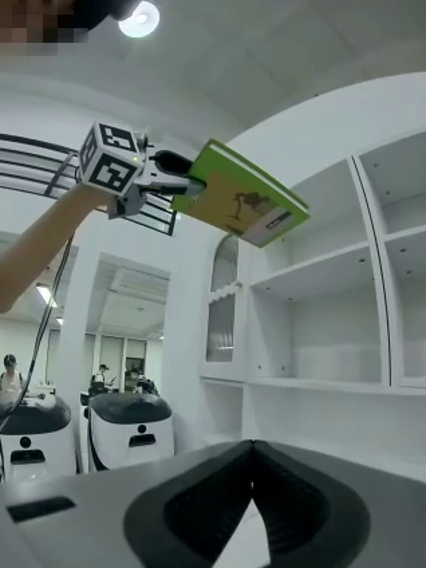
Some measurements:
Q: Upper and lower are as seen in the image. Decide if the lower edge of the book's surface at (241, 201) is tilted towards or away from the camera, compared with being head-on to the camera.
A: Away
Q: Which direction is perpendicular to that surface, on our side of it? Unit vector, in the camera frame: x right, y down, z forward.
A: [-0.05, 0.89, -0.45]
